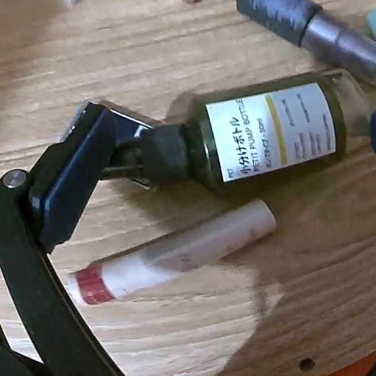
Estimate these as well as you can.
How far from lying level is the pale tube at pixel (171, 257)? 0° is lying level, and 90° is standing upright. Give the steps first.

Ends: right (269, 209); left (68, 291)
Axis, left to right (right, down, forward): x=0.90, y=-0.44, z=0.01
Up: x=-0.08, y=-0.26, z=-0.96
Result: 2 degrees

